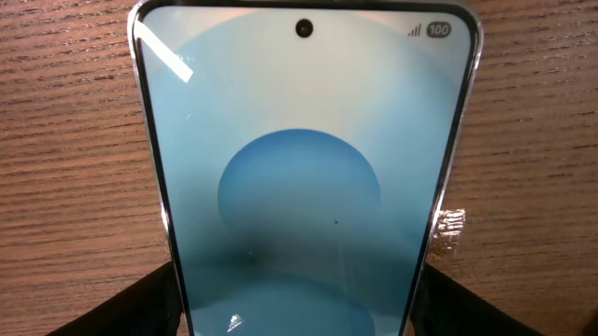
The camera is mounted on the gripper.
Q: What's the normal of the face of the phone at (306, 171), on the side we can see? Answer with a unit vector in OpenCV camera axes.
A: x=-0.01, y=0.36, z=-0.93
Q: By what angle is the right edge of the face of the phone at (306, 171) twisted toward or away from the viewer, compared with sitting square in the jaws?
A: 0°
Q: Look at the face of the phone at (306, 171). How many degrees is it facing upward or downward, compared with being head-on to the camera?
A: 22° down
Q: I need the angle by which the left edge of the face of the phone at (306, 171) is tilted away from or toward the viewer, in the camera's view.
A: 1° toward
